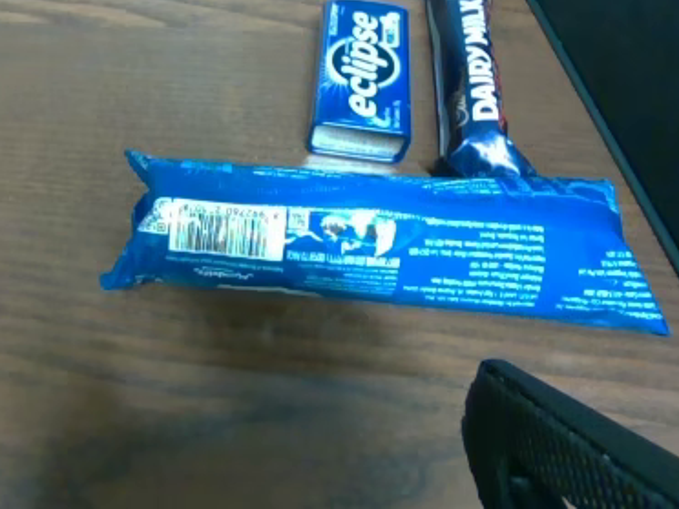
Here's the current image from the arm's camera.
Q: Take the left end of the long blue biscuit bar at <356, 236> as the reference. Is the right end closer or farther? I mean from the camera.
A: farther
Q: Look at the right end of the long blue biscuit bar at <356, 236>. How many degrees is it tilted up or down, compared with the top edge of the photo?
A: 4 degrees down
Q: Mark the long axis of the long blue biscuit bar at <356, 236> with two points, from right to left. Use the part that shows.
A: <669, 260> and <107, 218>
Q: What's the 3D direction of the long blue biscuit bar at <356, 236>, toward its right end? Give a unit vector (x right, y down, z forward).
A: x=0.97, y=0.06, z=0.22
